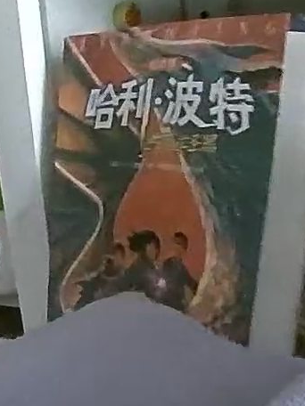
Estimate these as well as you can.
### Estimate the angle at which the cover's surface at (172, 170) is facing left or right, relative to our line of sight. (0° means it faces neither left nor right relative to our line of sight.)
left by 41 degrees

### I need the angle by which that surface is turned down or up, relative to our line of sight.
up by 5 degrees

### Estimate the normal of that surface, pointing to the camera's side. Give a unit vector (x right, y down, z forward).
(-0.68, -0.03, -0.74)

